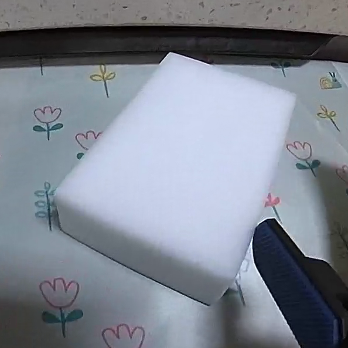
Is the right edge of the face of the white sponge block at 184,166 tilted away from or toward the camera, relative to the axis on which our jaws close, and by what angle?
3 degrees toward.
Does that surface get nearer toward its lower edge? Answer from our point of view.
Yes.
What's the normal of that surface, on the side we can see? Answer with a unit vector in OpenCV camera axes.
x=0.11, y=-0.57, z=-0.81
